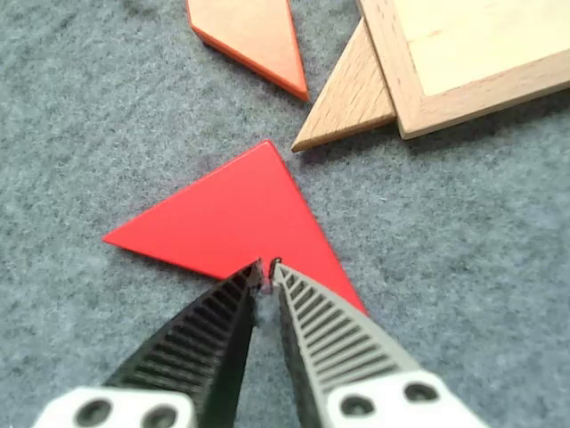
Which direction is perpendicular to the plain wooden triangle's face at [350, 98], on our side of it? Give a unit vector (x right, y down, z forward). (-0.13, -0.11, -0.99)
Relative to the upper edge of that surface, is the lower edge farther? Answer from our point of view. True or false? false
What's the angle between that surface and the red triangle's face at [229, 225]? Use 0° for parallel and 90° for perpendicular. 3 degrees
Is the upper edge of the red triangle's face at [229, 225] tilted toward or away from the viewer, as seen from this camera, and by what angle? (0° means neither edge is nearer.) away by 2 degrees
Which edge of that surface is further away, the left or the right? left
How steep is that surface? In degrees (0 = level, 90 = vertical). 1 degree
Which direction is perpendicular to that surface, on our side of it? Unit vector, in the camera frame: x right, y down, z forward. (-0.16, -0.06, -0.99)
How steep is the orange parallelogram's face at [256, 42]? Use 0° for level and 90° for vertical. 2 degrees
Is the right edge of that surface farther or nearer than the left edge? nearer
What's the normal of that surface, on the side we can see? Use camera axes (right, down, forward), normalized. (-0.20, -0.05, -0.98)
